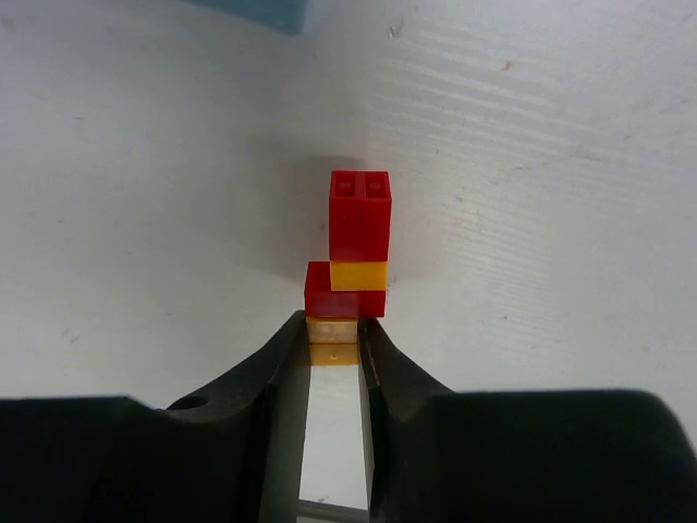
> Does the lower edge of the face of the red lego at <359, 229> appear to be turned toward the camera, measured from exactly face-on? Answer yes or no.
No
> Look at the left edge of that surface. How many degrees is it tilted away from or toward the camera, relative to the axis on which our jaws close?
1° toward
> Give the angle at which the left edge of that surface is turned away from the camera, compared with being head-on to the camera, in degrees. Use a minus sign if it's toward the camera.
-3
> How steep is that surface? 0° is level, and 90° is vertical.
3°
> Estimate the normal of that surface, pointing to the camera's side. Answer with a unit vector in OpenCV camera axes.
x=0.02, y=0.57, z=-0.82
